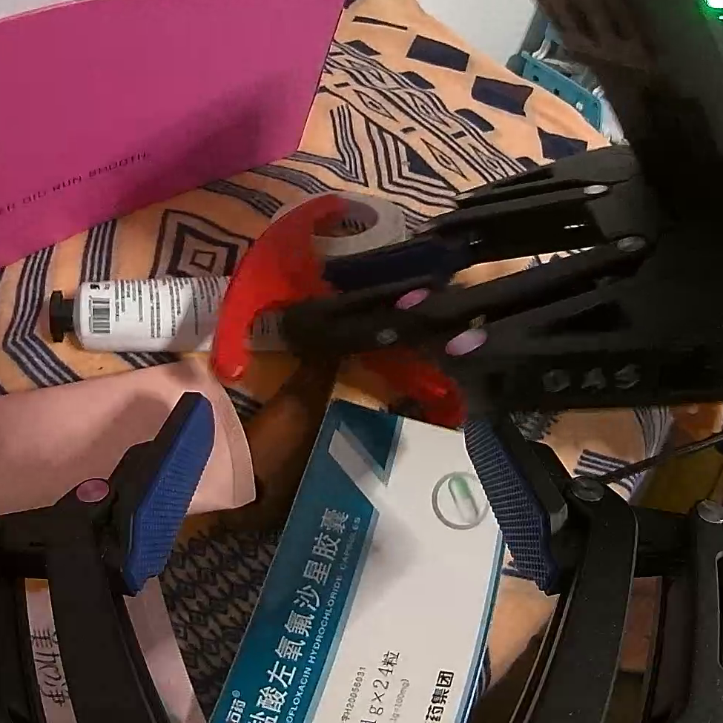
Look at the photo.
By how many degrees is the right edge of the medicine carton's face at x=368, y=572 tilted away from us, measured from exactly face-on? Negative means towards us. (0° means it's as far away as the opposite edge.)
18
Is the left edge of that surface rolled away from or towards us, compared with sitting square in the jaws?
Towards us
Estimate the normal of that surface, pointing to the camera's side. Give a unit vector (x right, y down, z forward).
[0.29, -0.49, -0.82]
